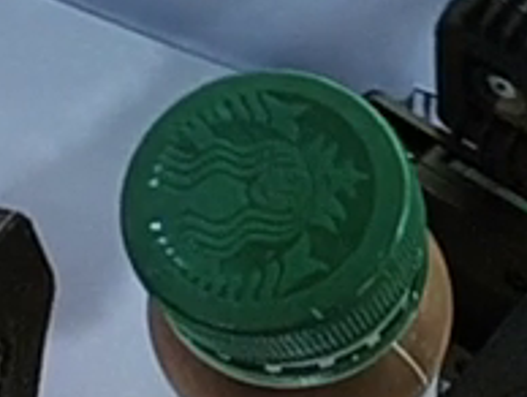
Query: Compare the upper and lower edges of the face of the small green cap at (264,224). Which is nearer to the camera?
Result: the lower edge
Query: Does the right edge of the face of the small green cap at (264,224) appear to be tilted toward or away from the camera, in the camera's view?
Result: toward the camera
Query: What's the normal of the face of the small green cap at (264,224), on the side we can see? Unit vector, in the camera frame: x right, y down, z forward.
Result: (-0.18, -0.32, -0.93)
